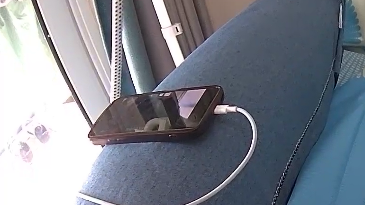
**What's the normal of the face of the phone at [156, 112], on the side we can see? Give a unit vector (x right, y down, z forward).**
[-0.35, -0.80, -0.50]

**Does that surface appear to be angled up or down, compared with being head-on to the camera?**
up

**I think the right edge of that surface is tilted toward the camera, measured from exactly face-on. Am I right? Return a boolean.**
true

